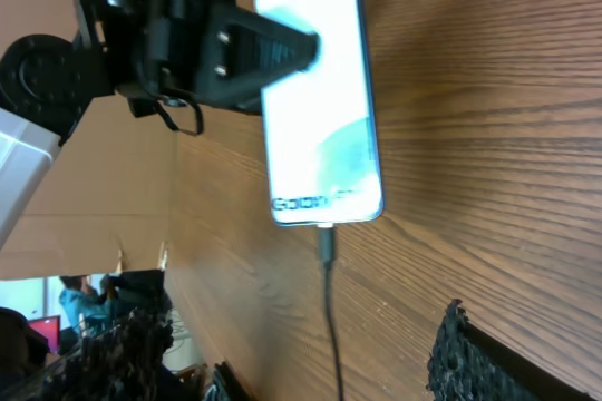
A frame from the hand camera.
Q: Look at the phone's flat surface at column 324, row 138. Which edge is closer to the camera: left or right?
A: Right
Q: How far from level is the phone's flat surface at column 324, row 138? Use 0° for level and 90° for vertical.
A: 20°
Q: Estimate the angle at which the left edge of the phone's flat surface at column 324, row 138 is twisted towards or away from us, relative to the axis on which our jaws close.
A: 34° away
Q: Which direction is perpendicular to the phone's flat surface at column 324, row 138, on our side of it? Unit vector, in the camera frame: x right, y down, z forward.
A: (-0.56, 0.07, -0.83)
